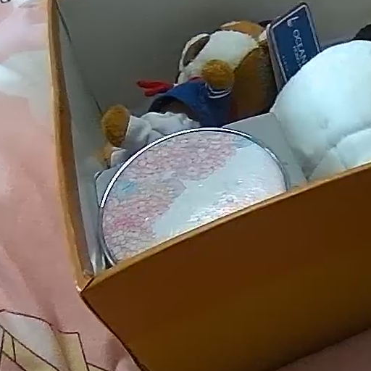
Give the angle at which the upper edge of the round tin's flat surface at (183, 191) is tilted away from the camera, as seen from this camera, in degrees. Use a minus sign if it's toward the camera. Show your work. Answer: Normal (right, down, forward): x=-0.19, y=-0.60, z=-0.77
Result: 37
